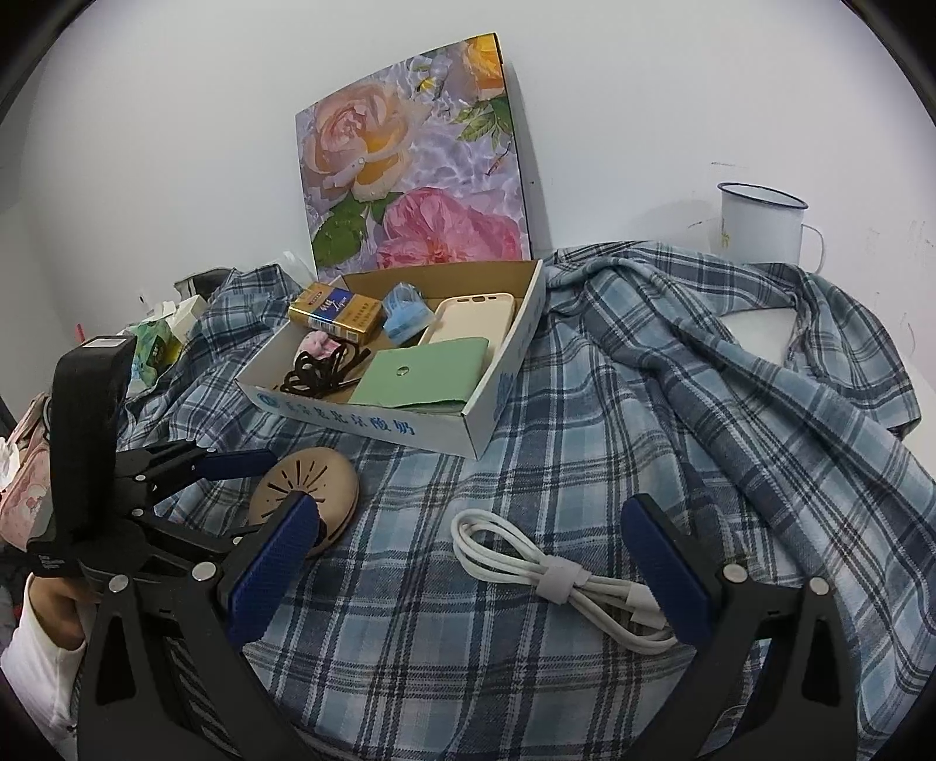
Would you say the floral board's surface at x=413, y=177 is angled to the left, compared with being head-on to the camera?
Yes
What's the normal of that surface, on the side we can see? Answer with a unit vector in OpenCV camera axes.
x=-0.37, y=0.40, z=-0.84
